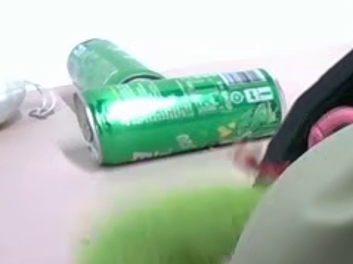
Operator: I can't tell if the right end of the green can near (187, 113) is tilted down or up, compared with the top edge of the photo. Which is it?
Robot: up
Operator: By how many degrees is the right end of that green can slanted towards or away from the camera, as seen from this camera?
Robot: away from the camera by 19°
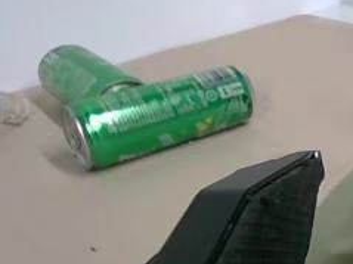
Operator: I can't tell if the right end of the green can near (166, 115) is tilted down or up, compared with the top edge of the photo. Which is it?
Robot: up
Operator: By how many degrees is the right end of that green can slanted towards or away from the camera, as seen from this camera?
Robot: away from the camera by 20°
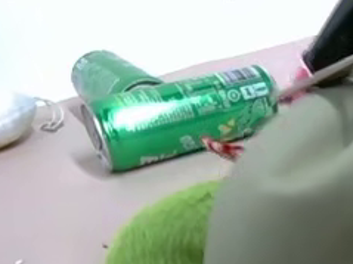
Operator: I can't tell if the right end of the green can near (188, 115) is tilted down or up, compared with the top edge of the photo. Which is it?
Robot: up
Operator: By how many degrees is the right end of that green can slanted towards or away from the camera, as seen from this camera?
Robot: away from the camera by 18°
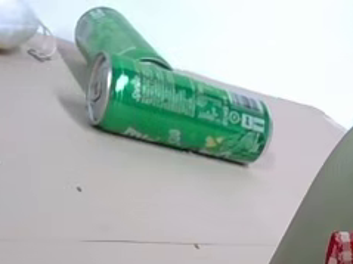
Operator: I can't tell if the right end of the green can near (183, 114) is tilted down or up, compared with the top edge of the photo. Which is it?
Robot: down
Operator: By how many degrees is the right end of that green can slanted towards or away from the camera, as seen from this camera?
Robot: away from the camera by 26°
